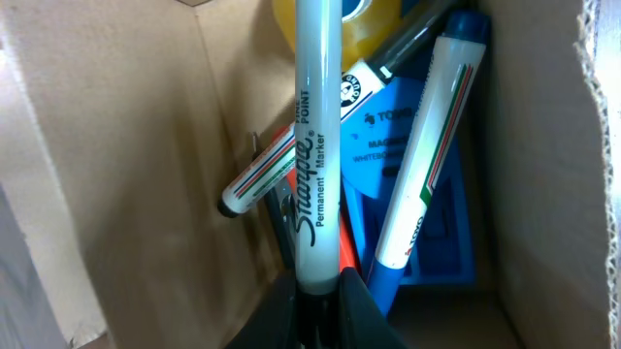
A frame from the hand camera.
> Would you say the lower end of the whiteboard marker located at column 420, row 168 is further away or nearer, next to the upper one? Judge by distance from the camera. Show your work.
Ends: lower column 373, row 309; upper column 471, row 11
Axis, upper to lower (right, down, forward): (-0.16, 0.90, 0.41)
Result: further away
